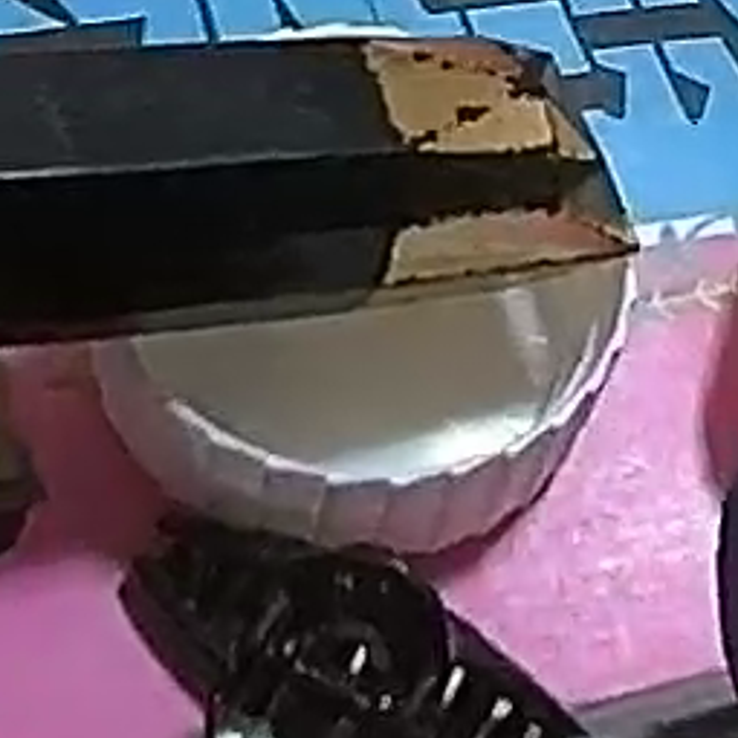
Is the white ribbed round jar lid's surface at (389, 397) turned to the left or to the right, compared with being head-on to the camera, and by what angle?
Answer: 11° to the right
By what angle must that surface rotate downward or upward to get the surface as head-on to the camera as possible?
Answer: Turn it 21° downward
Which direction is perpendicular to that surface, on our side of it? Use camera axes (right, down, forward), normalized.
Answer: [0.18, -0.36, -0.92]
